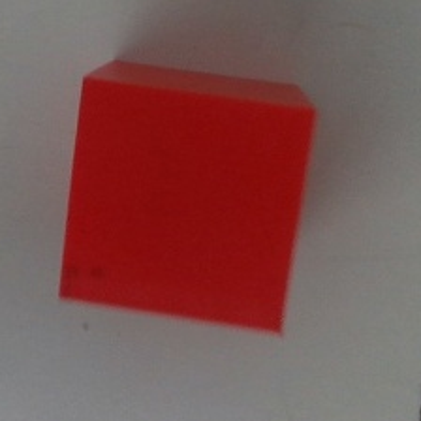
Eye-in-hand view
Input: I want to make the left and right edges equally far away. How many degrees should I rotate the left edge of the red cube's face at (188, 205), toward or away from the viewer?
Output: Turn it 2° toward the viewer.
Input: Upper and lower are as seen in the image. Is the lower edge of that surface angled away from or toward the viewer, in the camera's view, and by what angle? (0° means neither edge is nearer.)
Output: 12° away.
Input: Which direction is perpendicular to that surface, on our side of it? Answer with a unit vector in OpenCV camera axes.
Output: (0.00, 0.21, -0.98)
